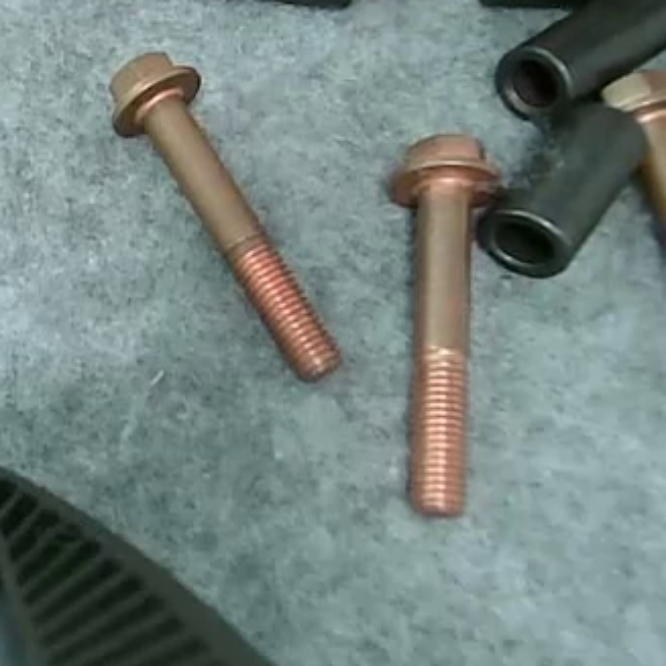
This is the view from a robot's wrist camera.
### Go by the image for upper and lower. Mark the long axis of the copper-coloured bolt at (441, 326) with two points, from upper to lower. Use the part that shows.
(444, 136) and (439, 517)

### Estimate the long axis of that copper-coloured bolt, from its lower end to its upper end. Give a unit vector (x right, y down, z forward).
[0.05, -0.94, 0.33]

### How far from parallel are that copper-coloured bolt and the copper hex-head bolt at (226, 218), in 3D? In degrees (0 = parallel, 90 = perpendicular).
35°

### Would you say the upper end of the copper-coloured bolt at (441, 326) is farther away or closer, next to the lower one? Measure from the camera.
Farther away

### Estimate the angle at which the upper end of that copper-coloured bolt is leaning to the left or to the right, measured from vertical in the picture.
Right by 1°

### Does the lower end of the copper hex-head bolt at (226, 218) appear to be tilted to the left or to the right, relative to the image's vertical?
Right

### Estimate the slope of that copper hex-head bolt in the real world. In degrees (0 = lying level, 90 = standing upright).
4°

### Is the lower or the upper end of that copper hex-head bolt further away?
Upper

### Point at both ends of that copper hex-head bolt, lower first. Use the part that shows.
(324, 376) and (130, 61)

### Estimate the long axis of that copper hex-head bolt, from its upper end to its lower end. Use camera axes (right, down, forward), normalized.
[0.50, 0.85, -0.13]

